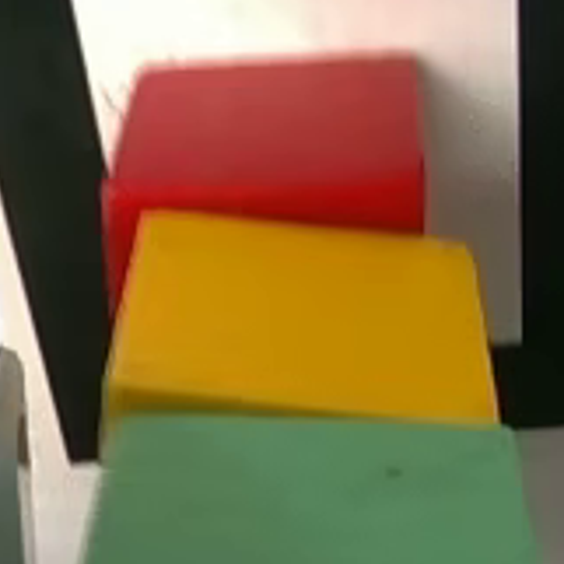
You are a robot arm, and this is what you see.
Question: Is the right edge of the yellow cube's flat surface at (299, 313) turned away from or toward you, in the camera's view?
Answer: Away

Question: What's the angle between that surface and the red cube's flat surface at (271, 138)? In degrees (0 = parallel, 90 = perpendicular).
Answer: 6 deg

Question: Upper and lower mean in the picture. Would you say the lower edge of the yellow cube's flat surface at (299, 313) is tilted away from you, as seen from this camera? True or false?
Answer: False

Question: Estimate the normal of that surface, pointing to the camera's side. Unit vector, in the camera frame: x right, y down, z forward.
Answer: [0.08, -0.86, -0.50]

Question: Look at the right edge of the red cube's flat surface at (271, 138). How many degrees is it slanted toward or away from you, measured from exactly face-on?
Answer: Toward by 5 deg

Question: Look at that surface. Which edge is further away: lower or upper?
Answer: Upper

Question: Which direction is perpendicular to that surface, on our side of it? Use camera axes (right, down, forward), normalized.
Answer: [-0.02, -0.86, -0.51]

